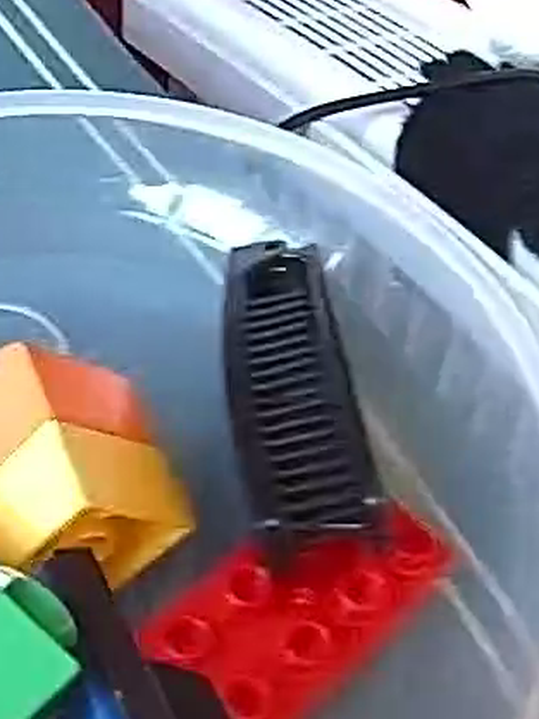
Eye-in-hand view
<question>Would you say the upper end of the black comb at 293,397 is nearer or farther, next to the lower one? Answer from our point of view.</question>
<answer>farther</answer>
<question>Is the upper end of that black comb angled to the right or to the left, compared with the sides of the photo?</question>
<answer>left</answer>
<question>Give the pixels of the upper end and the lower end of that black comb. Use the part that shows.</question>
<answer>263,242 and 317,553</answer>
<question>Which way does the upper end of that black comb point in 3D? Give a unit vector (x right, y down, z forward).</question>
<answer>(-0.10, -0.58, 0.81)</answer>
